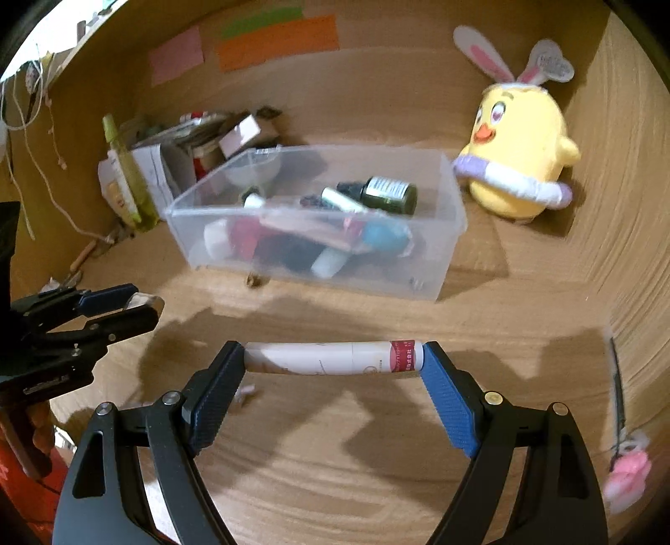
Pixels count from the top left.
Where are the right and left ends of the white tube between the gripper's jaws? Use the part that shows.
423,354 and 244,358
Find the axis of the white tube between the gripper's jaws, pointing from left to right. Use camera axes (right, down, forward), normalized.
[1.00, -0.04, -0.04]
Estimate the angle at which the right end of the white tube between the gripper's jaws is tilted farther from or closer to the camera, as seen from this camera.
Closer to the camera by 3 degrees.
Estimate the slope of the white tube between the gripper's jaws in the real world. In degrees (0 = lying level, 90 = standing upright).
2 degrees.
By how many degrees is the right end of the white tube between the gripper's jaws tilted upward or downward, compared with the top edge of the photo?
Upward by 1 degree.
